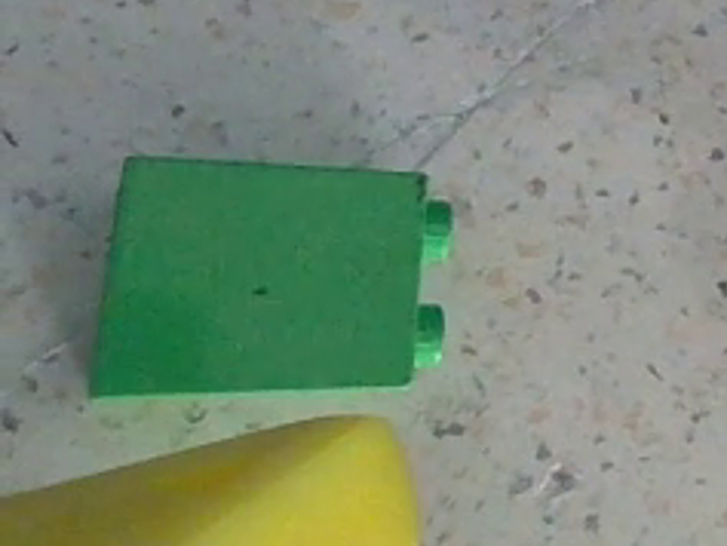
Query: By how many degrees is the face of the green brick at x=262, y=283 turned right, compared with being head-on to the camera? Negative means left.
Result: 5
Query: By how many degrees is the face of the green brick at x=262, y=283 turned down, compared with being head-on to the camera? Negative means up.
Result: -4
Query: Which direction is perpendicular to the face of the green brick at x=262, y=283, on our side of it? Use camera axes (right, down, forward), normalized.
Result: (0.15, -0.07, -0.99)
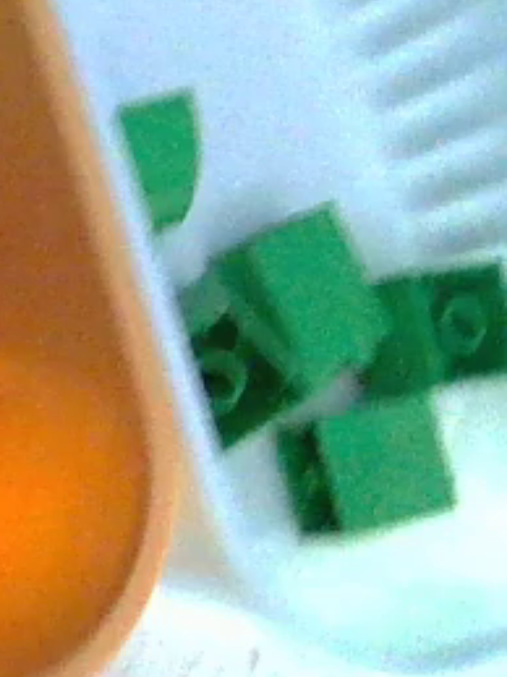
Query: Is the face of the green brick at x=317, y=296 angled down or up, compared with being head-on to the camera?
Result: up
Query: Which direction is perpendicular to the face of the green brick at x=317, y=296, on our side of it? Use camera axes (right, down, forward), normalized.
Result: (0.68, -0.21, -0.70)
